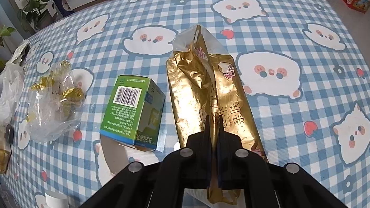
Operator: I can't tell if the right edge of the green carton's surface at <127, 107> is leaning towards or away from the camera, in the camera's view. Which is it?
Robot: Towards
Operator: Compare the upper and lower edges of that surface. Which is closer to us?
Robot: Lower
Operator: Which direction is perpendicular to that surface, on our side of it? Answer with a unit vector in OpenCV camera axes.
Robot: [-0.18, -0.33, -0.93]
